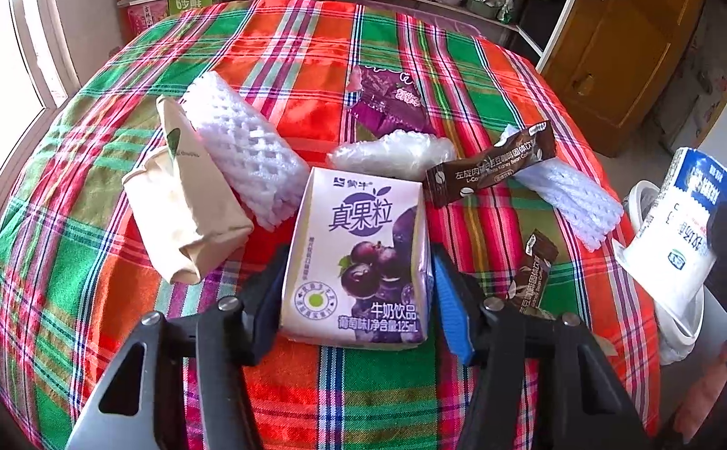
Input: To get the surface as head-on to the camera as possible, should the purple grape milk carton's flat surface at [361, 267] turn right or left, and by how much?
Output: Turn it 10° left.
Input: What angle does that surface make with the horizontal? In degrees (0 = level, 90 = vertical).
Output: 1°.
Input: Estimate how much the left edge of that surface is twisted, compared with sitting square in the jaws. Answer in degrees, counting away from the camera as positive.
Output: -8
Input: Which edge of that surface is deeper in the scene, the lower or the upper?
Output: Upper.
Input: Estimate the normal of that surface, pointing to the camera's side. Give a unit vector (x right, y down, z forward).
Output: (0.16, -0.48, -0.86)
